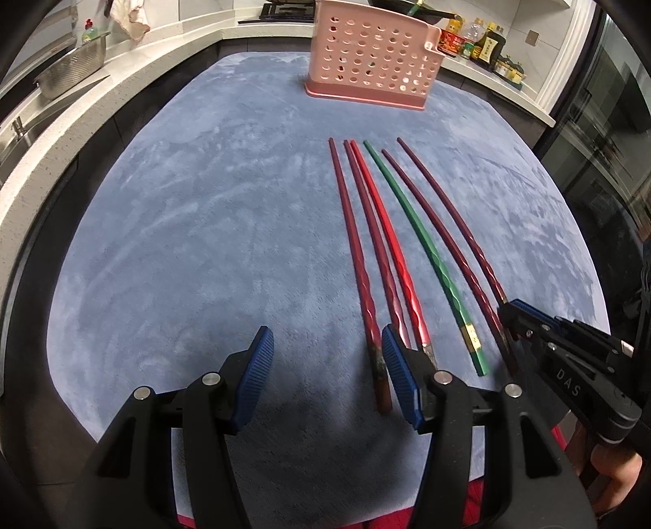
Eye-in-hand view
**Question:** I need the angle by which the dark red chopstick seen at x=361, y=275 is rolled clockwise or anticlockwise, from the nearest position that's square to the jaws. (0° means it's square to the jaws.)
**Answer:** 10° anticlockwise

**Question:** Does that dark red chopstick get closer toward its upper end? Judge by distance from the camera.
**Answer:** Nope

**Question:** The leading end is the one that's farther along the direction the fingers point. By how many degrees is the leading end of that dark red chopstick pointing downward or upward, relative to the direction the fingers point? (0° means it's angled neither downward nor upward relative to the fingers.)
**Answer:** 47° up

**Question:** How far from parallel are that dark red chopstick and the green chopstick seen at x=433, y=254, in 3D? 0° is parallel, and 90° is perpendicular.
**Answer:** 9°

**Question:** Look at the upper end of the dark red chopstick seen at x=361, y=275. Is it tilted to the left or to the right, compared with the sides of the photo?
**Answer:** Left

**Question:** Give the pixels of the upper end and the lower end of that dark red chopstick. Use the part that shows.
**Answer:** x=330, y=137 and x=385, y=413

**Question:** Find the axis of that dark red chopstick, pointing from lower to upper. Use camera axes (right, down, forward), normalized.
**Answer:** (-0.12, -0.88, 0.45)

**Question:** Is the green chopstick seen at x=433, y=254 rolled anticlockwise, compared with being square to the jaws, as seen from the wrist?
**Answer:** Yep

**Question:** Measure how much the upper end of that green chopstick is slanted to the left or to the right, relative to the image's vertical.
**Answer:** 27° left

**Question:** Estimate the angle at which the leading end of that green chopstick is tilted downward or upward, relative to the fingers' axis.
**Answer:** 48° up

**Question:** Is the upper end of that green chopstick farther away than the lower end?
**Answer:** Yep

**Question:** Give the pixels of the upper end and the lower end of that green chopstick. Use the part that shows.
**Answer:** x=364, y=140 and x=483, y=375

